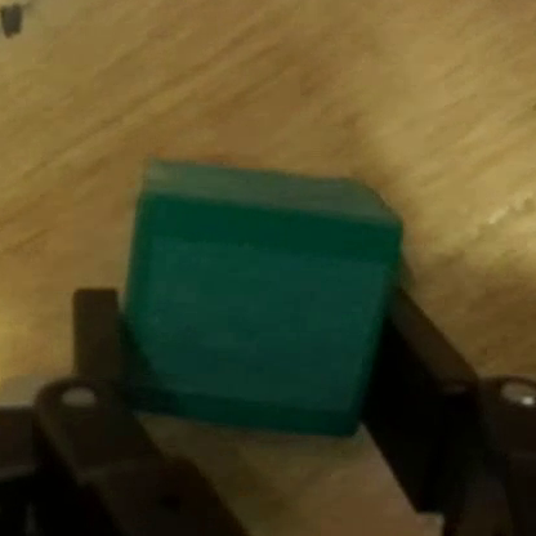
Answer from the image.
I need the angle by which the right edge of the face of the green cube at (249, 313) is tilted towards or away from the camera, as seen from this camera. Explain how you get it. Normal (right, down, forward): (0.09, 0.20, -0.97)
Result: Away by 4 deg
